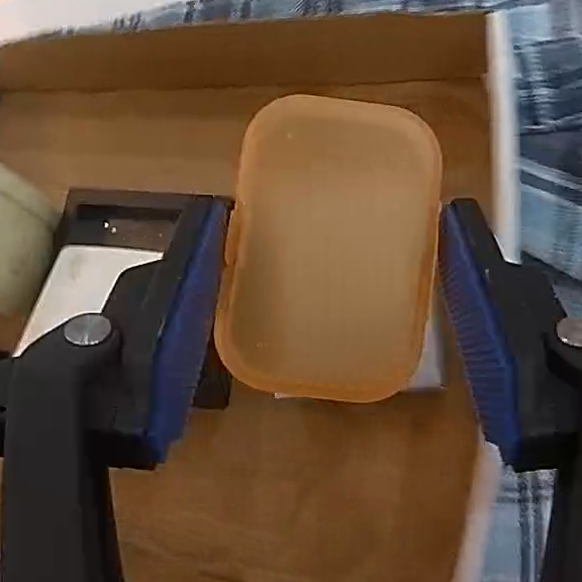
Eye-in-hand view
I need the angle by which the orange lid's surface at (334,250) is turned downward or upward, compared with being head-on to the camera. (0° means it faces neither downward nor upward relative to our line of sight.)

Down by 8 degrees.

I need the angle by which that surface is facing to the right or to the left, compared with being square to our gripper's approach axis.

Left by 3 degrees.

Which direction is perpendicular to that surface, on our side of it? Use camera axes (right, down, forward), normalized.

(-0.10, 0.20, -0.98)

